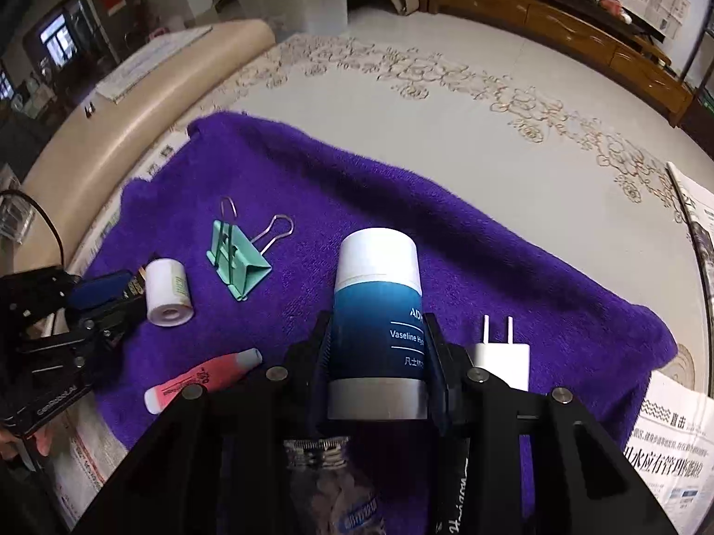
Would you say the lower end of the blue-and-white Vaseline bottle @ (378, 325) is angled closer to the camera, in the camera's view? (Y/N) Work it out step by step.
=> Ends: lower (376, 422); upper (379, 228)
Axis, upper to lower (right, down, forward): [-0.05, 0.88, -0.47]
Result: Y
